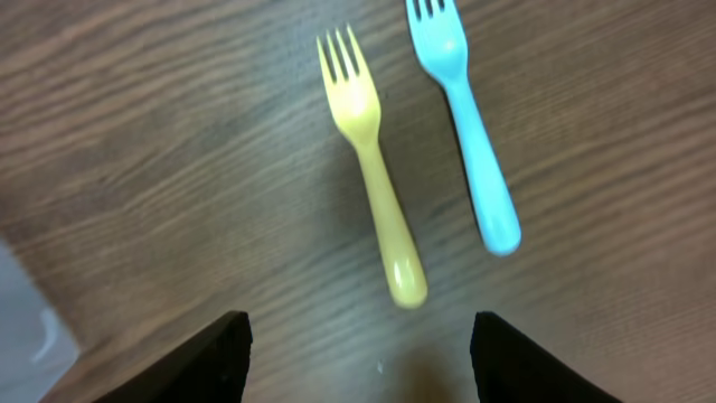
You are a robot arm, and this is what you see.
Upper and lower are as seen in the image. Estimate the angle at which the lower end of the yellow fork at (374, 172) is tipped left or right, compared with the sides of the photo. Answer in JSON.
{"direction": "right", "degrees": 16}

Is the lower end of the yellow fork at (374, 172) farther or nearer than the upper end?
Farther.

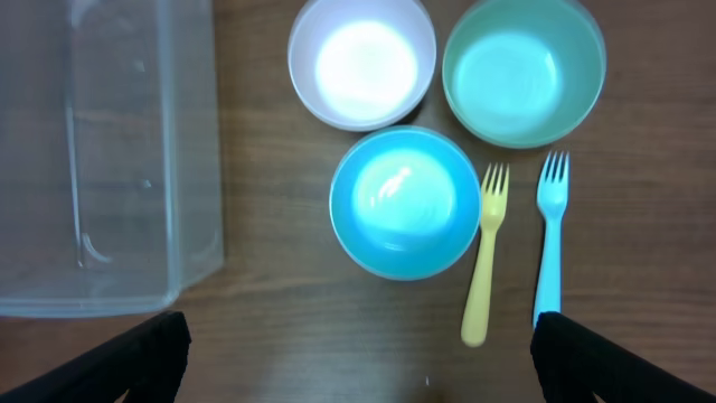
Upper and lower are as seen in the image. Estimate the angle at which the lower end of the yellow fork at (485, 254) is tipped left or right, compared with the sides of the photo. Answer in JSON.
{"direction": "left", "degrees": 9}

